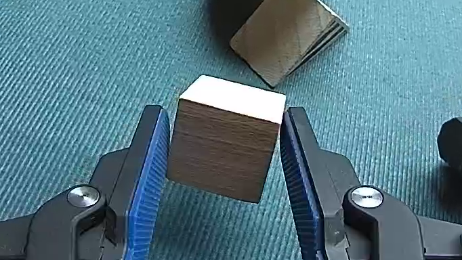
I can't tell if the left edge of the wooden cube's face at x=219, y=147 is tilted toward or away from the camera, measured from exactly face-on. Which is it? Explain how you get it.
Normal (right, down, forward): [-0.18, 0.37, -0.91]
Result: Away.
